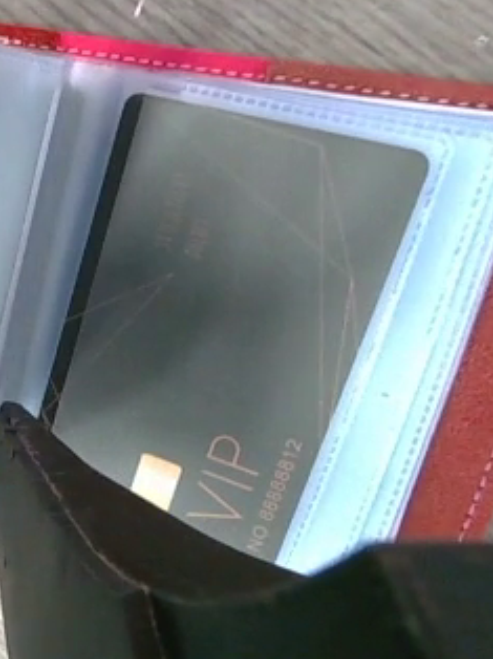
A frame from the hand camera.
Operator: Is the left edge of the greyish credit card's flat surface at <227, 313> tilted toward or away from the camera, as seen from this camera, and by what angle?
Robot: away from the camera by 13°
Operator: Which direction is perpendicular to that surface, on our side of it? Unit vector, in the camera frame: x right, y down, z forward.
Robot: x=-0.21, y=0.09, z=-0.97
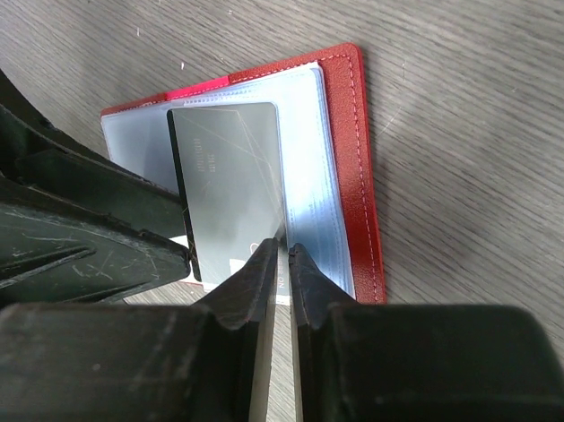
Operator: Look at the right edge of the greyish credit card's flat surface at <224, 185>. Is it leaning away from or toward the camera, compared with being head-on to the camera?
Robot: toward the camera
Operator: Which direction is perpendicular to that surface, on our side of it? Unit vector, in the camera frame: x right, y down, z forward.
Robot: x=-0.45, y=0.28, z=-0.85
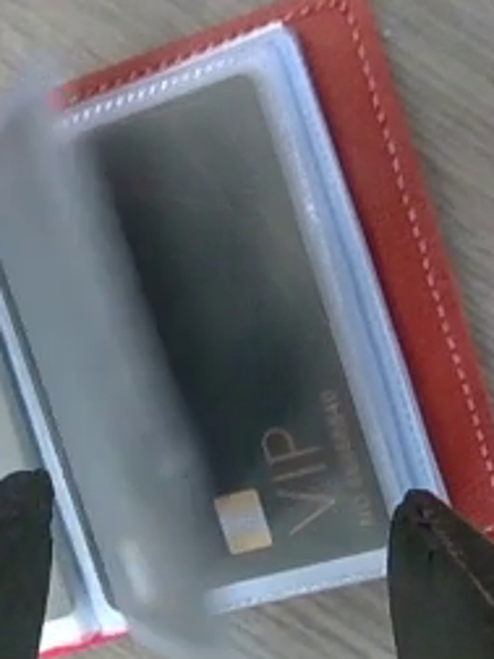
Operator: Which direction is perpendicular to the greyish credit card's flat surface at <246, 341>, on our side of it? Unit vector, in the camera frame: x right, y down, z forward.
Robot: x=-0.12, y=0.12, z=-0.99
